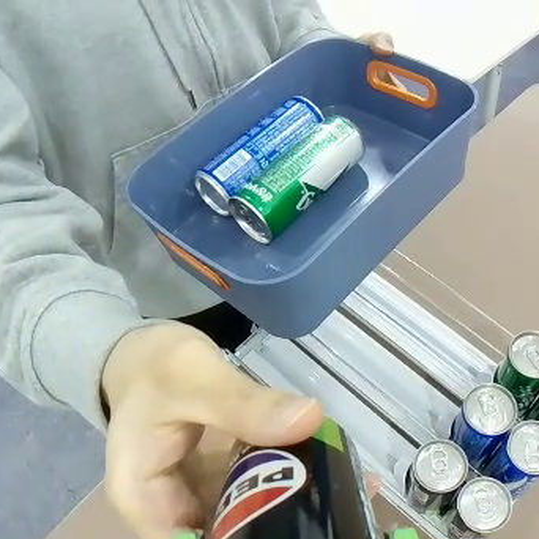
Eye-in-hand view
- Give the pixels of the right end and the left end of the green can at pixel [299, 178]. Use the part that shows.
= [356, 128] and [242, 228]
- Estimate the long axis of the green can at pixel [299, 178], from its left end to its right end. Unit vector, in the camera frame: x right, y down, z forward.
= x=0.68, y=-0.67, z=0.30
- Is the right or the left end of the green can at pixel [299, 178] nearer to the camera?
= left
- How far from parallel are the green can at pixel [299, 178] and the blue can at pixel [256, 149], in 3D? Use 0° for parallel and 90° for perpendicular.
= 1°
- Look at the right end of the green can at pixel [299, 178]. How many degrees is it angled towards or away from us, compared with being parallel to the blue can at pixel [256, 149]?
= 0°
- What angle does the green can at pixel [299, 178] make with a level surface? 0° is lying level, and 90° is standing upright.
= 1°
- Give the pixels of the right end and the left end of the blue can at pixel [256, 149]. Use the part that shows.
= [314, 103] and [200, 196]
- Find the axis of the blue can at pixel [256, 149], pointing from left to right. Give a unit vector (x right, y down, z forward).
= x=0.69, y=-0.66, z=0.30
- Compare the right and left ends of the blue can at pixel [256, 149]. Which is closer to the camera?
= left
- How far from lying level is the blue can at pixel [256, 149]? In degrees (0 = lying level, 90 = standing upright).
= 1°
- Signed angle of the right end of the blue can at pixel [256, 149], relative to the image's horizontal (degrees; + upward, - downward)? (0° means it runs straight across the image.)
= 39
